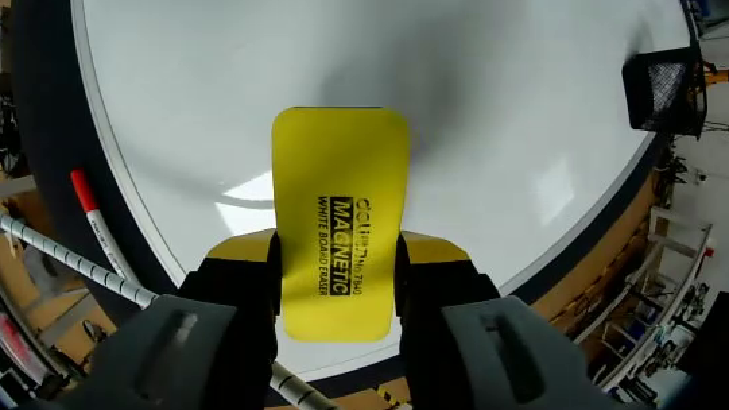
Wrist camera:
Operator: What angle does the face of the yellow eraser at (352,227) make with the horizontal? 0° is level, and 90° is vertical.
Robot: 3°.
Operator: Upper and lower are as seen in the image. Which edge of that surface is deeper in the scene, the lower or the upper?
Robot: The lower edge.
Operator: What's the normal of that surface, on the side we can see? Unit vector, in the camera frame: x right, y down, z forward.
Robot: [0.09, 0.36, -0.93]
